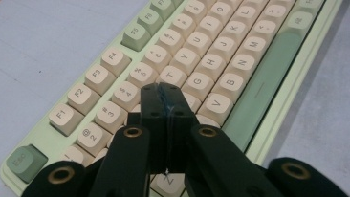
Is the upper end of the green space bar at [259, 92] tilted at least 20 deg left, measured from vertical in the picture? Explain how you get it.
Ends: upper [293, 31]; lower [231, 145]
Result: no
